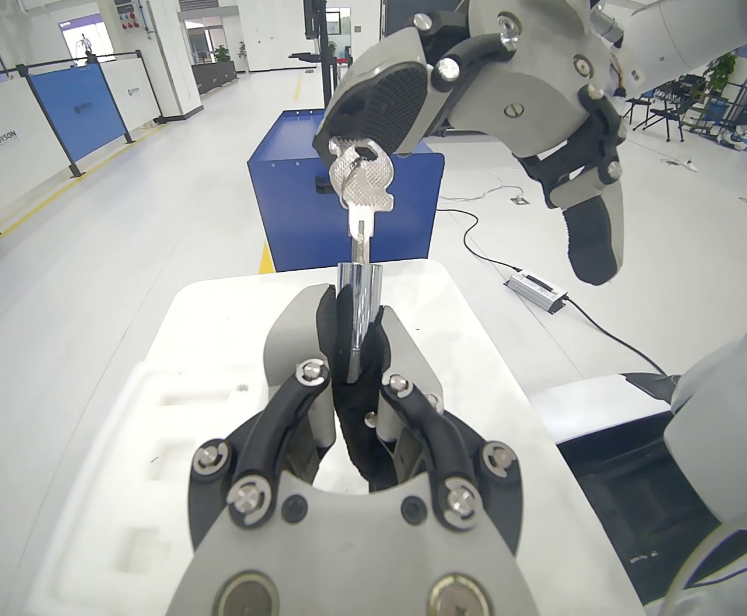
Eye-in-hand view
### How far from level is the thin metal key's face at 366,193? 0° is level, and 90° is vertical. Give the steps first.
Normal (right, down, forward): x=0.25, y=0.04, z=-0.97
Up: x=0.09, y=-0.74, z=-0.67
Result: 50°

